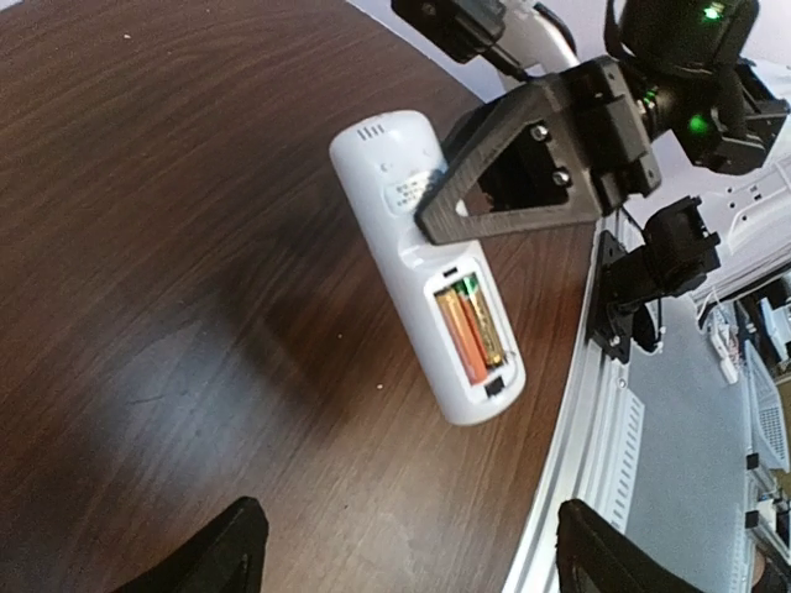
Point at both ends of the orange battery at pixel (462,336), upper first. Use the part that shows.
(443,290) and (481,381)
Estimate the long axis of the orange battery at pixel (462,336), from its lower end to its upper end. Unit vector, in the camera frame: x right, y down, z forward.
(-0.40, -0.89, -0.19)
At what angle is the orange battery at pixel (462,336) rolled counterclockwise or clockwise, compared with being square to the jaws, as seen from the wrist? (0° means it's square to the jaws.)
Counterclockwise by 24°.
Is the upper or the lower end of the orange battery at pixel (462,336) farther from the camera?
The lower end.
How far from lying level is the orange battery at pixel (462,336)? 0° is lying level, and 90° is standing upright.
20°.
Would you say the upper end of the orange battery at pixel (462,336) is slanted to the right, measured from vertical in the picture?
No.
